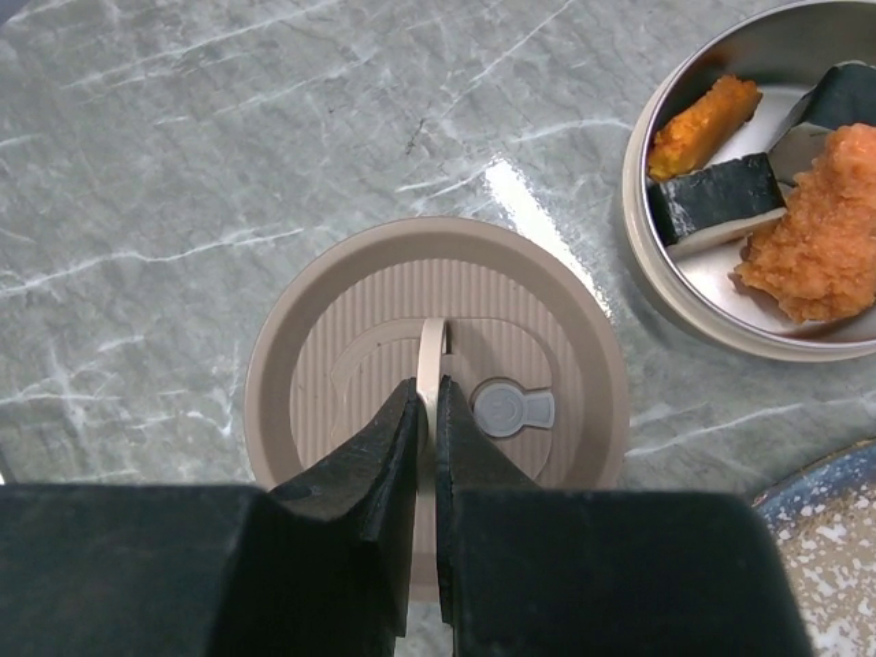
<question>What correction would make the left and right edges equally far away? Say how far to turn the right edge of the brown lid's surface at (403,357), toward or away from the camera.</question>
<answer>turn it 8 degrees away from the camera</answer>
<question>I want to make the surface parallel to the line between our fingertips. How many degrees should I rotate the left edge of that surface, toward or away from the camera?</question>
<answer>turn it 3 degrees toward the camera</answer>
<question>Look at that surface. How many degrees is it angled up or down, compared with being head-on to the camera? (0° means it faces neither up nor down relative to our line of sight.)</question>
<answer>0 degrees</answer>
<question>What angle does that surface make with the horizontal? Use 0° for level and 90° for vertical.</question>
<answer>8 degrees</answer>
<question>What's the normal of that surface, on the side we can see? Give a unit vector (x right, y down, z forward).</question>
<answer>[-0.08, -0.06, -1.00]</answer>
